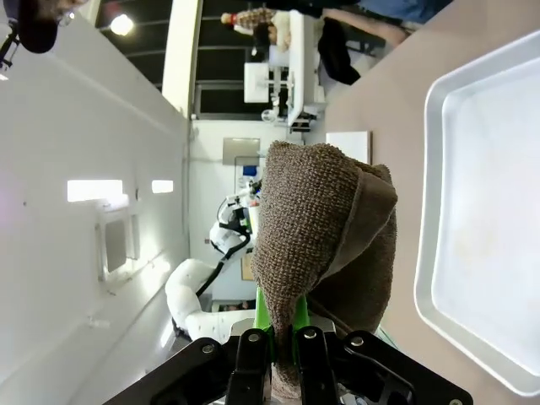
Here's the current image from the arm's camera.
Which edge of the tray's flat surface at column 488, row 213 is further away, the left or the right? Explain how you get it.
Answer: Normal (right, down, forward): [-1.00, -0.01, -0.08]
Result: Left
